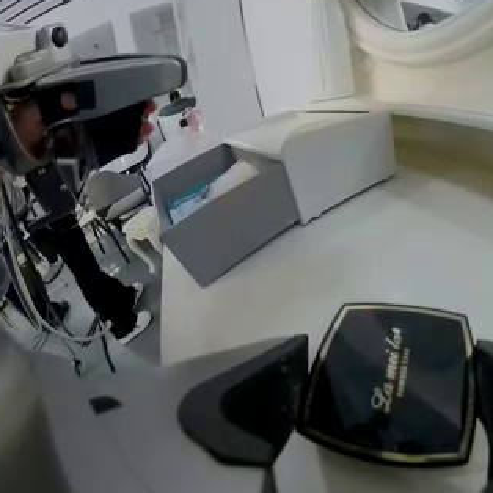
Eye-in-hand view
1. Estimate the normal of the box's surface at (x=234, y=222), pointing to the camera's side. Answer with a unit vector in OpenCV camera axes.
[0.37, 0.35, -0.86]
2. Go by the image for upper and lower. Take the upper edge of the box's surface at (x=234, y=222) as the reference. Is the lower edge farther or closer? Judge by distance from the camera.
farther
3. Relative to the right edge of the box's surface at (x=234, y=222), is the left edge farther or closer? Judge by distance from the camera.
closer
